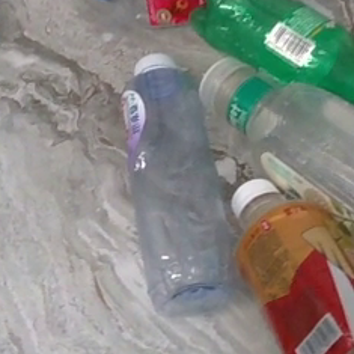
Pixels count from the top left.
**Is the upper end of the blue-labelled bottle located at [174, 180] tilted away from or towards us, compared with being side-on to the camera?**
away

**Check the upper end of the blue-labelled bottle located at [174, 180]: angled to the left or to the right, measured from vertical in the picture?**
left

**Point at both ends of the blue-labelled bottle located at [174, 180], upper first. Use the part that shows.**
[154, 54] and [196, 313]

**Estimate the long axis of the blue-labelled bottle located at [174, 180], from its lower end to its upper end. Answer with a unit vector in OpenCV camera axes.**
x=-0.14, y=-0.81, z=0.57

